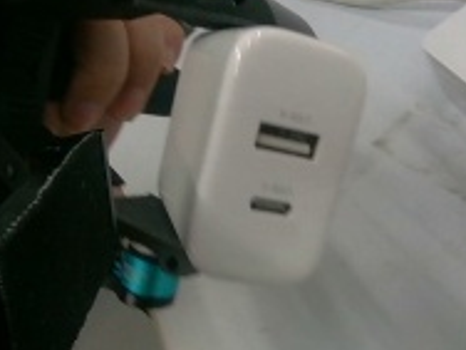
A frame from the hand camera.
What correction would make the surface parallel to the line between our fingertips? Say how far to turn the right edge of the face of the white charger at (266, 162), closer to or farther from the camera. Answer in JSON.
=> {"turn": "closer", "degrees": 8}
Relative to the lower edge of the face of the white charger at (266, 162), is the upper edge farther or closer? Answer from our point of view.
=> Closer
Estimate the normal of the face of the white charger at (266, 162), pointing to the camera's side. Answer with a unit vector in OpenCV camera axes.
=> [0.07, 0.24, -0.97]
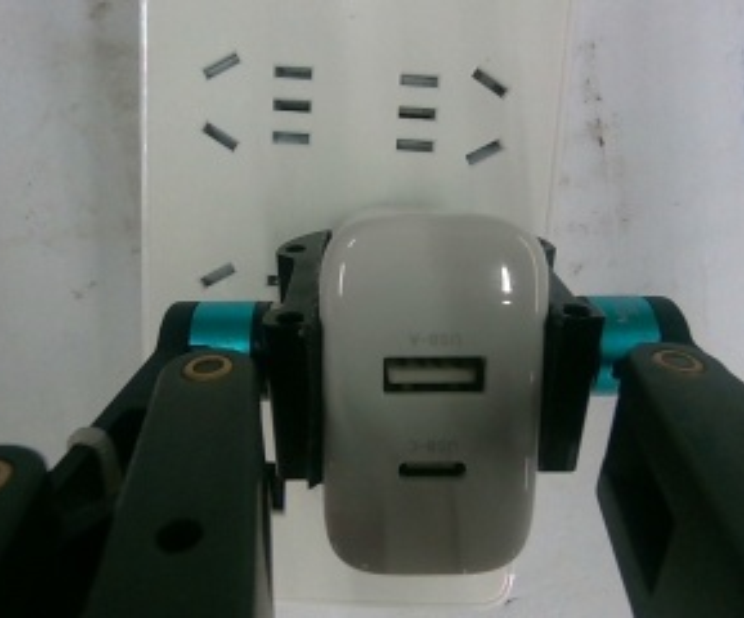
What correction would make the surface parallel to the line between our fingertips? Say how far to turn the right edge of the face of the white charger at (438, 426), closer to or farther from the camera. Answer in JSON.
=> {"turn": "closer", "degrees": 1}
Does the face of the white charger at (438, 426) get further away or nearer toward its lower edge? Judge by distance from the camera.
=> Further away
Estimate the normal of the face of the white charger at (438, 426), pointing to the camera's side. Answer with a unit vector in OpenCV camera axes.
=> [0.03, 0.24, -0.97]
